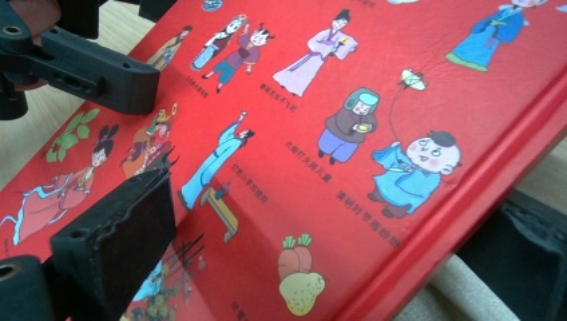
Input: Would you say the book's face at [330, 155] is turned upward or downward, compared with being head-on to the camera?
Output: Upward.
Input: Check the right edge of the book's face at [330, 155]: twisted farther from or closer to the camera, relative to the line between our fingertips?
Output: Closer to the camera.
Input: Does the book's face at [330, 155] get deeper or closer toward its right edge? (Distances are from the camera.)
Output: Closer.
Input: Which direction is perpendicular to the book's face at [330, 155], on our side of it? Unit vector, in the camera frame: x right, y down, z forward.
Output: (-0.41, -0.35, -0.84)
